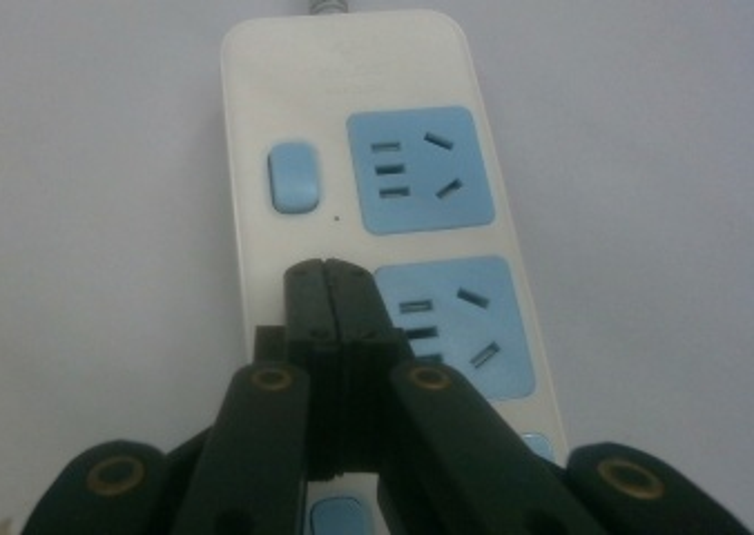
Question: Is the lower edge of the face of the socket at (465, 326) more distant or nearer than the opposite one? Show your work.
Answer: Normal (right, down, forward): (0.22, -0.27, -0.94)
Result: nearer

